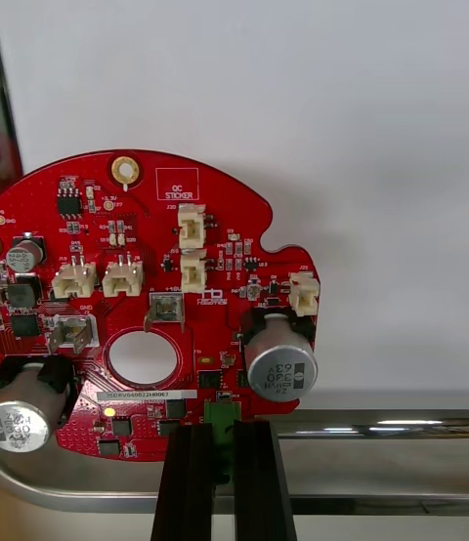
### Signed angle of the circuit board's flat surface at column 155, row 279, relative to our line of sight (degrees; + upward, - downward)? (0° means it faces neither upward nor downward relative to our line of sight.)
-23

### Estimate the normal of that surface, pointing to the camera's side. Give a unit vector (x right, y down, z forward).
(0.08, 0.37, -0.93)

